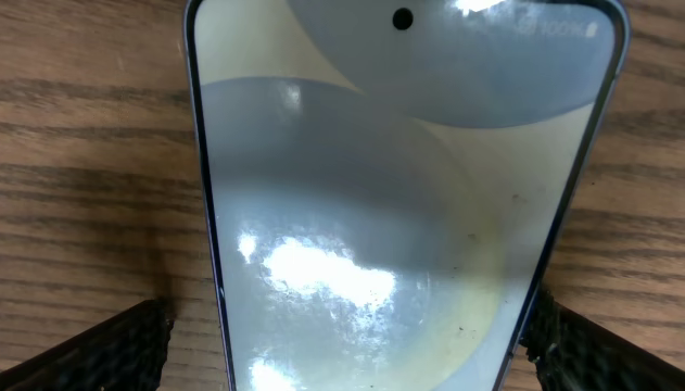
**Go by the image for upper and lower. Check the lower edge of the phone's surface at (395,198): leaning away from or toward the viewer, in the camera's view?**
away

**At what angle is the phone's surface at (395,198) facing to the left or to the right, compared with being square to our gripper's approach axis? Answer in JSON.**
{"direction": "left", "degrees": 2}

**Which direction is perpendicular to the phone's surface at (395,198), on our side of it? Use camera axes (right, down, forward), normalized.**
x=-0.02, y=0.41, z=-0.91

